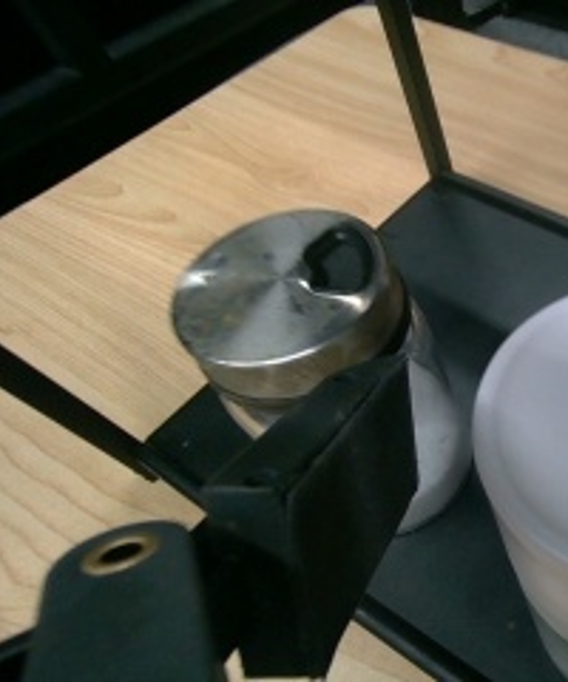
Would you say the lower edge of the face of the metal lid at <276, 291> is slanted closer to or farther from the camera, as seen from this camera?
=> closer
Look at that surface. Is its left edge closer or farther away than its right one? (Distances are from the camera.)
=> farther away
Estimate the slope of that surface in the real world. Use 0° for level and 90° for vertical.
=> 1 degree
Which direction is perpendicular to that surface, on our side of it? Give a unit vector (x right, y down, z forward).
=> (-0.38, -0.58, -0.72)
